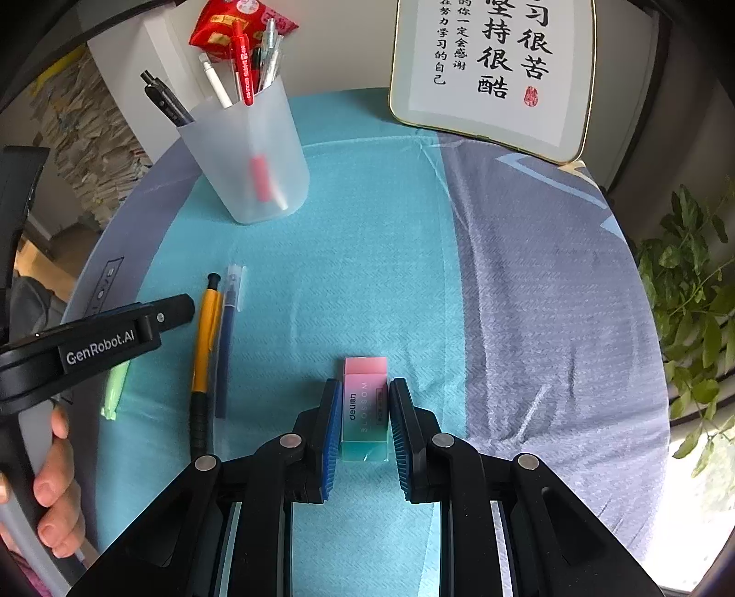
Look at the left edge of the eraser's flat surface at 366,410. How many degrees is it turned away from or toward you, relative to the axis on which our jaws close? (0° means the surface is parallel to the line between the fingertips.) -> 0°
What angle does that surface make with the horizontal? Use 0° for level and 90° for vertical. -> 8°
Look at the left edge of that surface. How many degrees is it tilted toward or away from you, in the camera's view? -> toward me by 1°
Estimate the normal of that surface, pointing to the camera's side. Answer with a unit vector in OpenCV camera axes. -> (0.02, -0.51, -0.86)
